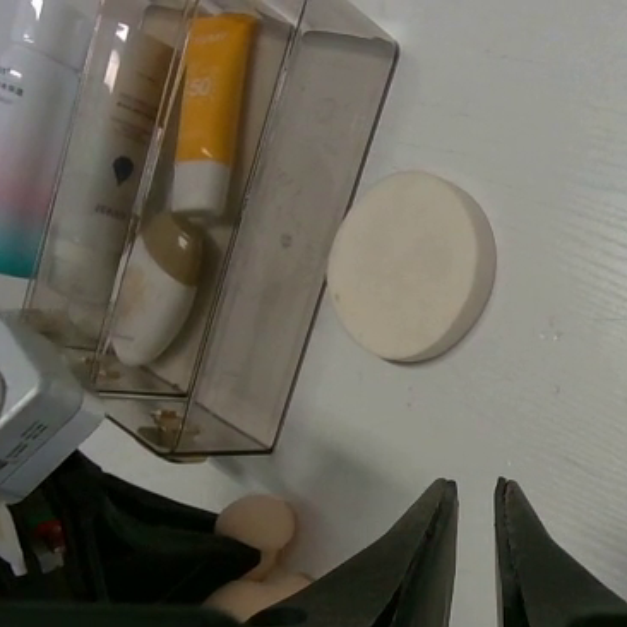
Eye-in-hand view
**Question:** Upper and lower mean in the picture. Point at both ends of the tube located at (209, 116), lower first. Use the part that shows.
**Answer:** (195, 218) and (223, 5)

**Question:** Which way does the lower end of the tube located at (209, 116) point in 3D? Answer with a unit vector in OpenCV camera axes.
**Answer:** [-0.13, 0.98, -0.17]

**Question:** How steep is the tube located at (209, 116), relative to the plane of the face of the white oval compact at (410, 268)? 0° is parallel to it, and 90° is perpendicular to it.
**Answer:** 4°

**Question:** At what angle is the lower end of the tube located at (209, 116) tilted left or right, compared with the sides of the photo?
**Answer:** left by 8°

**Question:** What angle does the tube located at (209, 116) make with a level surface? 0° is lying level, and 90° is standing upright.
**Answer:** 3°

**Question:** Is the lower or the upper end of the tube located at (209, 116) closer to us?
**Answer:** lower

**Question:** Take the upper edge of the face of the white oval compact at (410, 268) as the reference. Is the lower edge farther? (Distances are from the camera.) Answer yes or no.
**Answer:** no

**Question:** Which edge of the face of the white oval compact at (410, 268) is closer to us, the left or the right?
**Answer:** right

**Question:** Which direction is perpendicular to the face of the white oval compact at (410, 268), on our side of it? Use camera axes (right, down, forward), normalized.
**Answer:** [-0.71, -0.14, -0.69]

